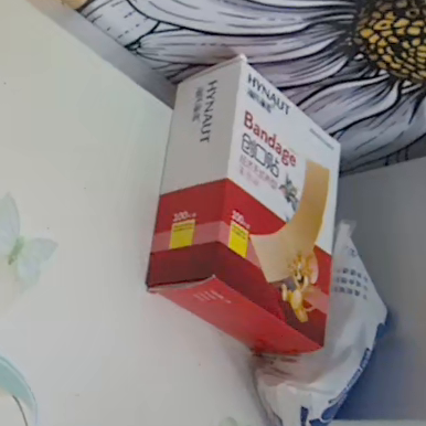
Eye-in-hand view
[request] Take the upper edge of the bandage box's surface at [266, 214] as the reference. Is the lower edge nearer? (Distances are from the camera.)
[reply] Yes.
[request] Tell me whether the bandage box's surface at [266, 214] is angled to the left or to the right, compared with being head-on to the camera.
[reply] Right.
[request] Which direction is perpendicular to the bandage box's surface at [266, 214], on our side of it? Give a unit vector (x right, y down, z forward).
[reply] (0.80, -0.19, -0.57)
